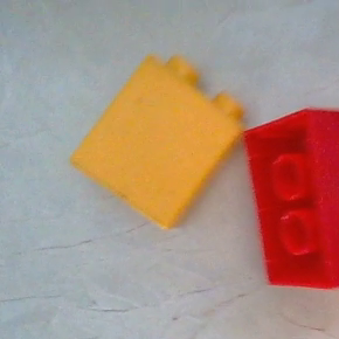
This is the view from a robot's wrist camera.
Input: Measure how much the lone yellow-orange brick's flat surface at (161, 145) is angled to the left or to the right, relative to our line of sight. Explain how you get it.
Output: Normal (right, down, forward): (-0.21, -0.08, -0.97)
Result: To the left by 13°.
